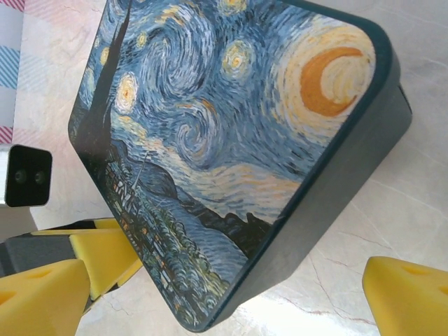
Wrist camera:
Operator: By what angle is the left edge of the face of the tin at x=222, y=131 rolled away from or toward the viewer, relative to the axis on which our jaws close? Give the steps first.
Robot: Normal (right, down, forward): x=-0.63, y=-0.04, z=-0.77
Line between the fingertips: x=1.00, y=-0.01, z=0.00
Result: 39° away
